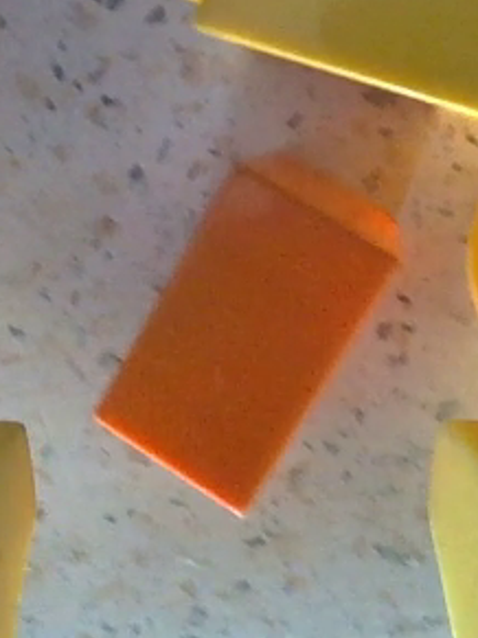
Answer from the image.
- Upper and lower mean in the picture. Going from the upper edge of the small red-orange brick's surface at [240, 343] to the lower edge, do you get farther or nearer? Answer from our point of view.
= Farther
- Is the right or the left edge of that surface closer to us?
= Right
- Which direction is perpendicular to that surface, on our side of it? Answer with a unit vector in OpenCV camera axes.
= x=-0.21, y=0.17, z=-0.96
